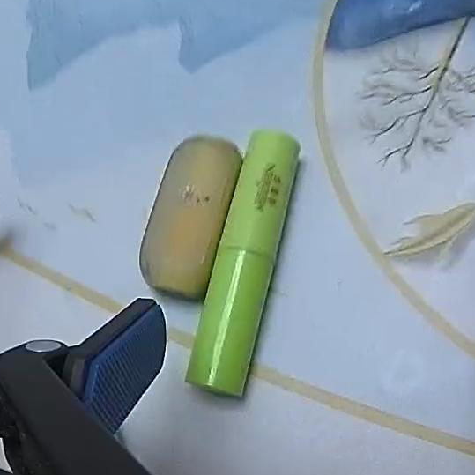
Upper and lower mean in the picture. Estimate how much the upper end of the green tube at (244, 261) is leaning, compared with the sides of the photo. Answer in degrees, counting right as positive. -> 14
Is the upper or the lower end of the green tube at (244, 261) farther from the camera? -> The upper end
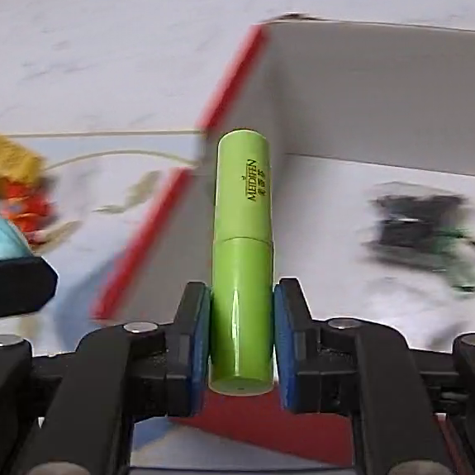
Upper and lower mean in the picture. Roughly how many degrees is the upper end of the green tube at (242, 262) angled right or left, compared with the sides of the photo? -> Right by 1°
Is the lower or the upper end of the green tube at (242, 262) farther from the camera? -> The upper end
